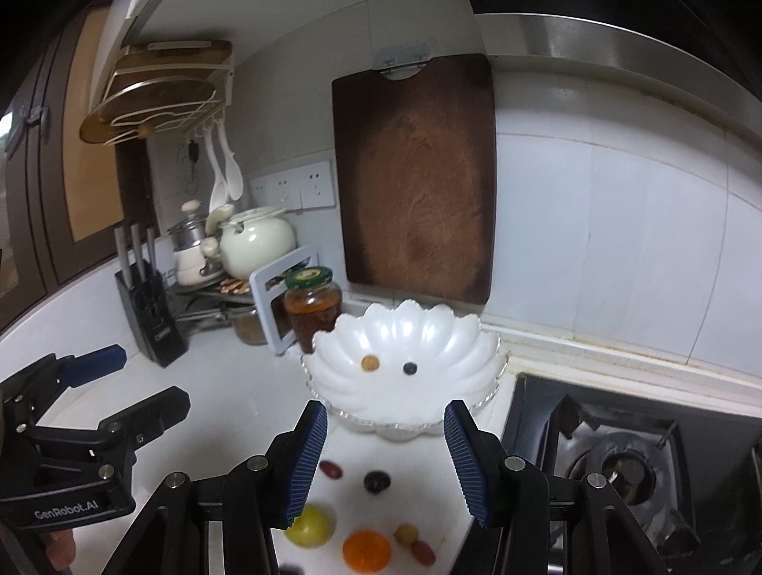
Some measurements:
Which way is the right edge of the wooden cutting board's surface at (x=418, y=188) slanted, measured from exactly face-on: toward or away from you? toward
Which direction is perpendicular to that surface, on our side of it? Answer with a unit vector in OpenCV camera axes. [-0.51, 0.35, -0.79]
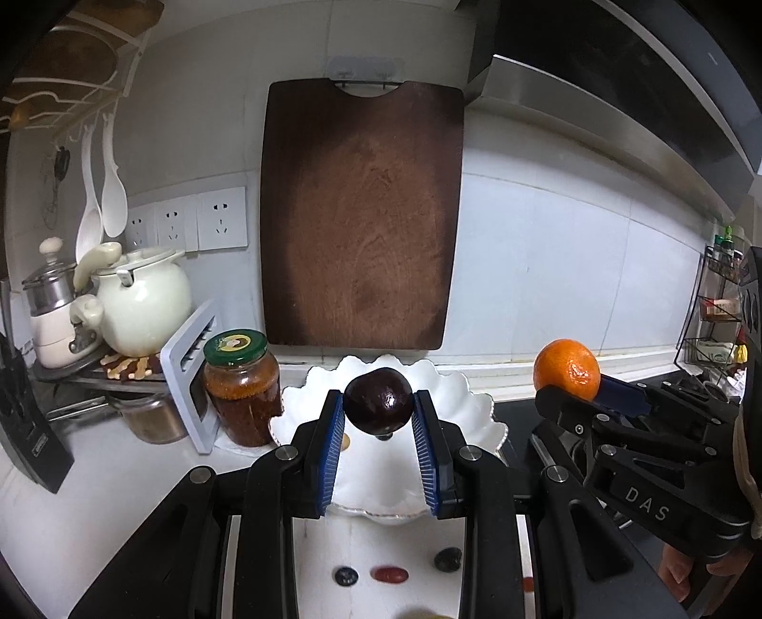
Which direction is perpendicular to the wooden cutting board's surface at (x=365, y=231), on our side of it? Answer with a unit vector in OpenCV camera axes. [0.05, 0.35, -0.94]
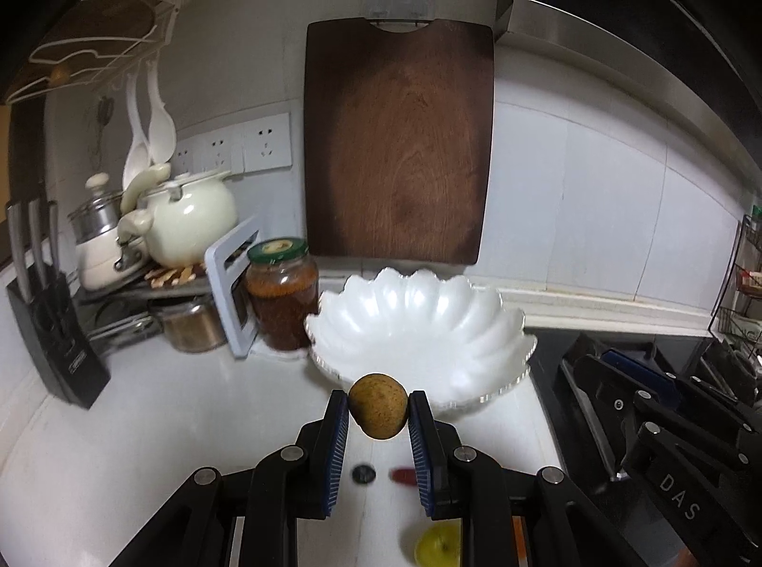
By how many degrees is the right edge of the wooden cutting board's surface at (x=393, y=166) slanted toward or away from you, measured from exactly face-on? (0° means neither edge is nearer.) 3° toward
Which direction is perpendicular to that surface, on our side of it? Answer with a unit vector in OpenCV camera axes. [-0.10, 0.42, -0.90]
